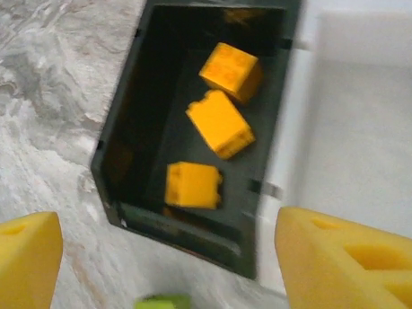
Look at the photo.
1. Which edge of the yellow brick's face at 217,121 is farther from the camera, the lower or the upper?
The upper edge.
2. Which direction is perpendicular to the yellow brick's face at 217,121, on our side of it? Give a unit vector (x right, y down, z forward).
[-0.29, -0.18, -0.94]
